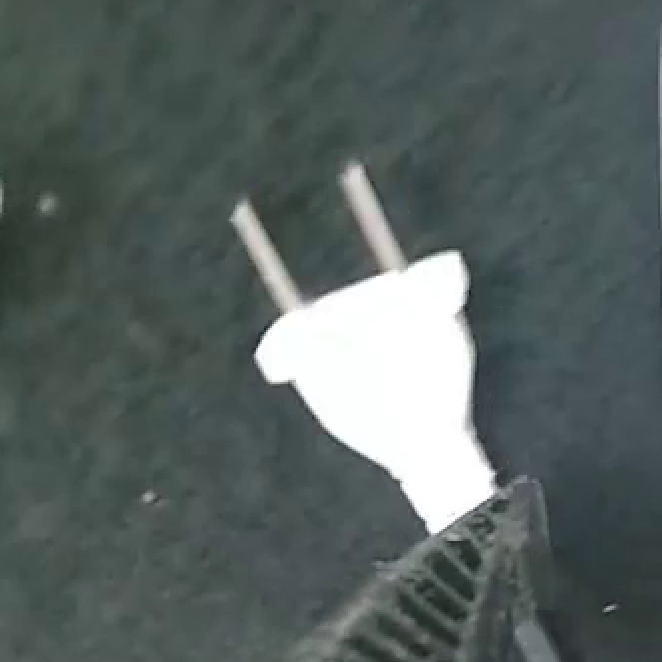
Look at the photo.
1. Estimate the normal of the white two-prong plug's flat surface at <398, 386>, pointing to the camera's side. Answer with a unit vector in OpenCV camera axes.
(-0.15, 0.29, -0.94)
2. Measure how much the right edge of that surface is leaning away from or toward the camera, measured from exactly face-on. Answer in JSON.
{"direction": "toward", "degrees": 5}
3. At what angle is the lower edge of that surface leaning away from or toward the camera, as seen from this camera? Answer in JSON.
{"direction": "away", "degrees": 20}
